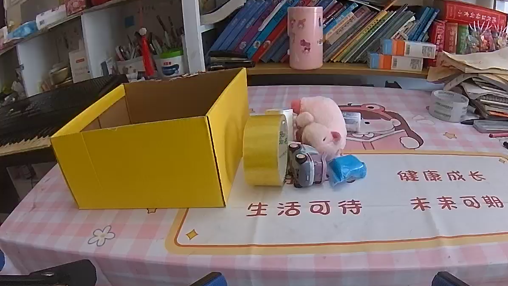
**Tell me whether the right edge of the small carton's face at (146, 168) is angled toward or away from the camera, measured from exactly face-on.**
Toward

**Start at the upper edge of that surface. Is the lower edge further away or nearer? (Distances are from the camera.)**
Further away

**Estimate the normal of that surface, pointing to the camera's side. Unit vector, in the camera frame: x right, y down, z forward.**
[-0.14, 0.47, -0.87]

